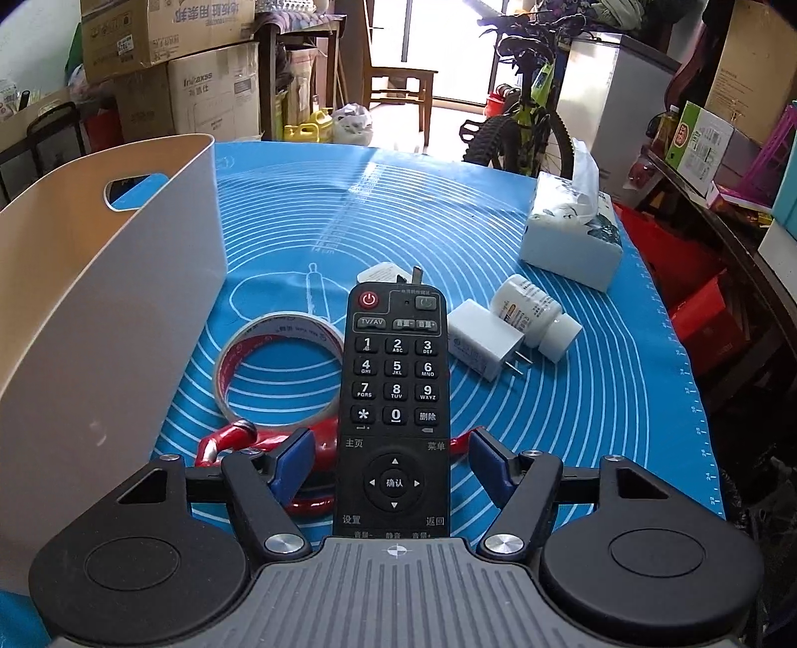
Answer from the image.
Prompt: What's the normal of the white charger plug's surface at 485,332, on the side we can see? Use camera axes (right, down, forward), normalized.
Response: x=0.09, y=-0.68, z=-0.73

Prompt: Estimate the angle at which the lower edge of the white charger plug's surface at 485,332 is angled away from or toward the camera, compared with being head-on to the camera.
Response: 43 deg toward the camera

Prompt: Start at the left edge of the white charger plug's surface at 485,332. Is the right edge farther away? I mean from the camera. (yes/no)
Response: Yes

